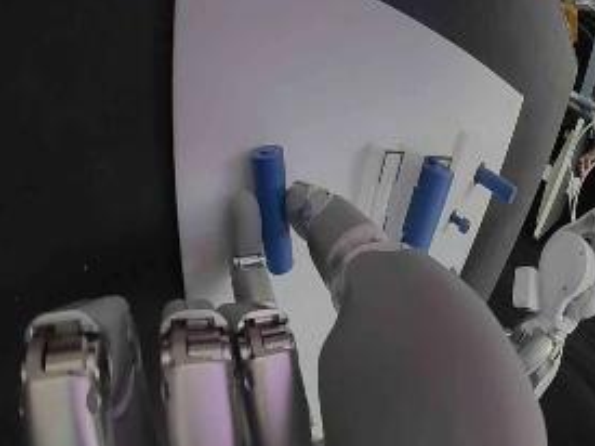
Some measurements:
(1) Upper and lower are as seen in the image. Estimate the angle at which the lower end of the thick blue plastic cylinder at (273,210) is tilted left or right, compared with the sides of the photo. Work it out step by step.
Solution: Ends: lower (281,274); upper (265,146)
Result: 7° right
